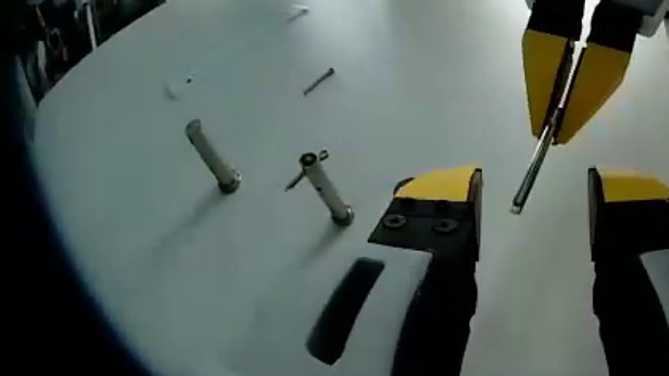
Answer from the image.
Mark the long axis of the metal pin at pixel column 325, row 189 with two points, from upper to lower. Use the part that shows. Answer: column 304, row 154 and column 348, row 223
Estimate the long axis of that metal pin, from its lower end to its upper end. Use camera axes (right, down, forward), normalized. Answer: (-0.34, -0.58, -0.74)
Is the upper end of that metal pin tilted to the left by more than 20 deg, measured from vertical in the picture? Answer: Yes
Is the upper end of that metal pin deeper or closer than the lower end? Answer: Closer
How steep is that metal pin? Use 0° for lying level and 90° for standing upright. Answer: 89 deg
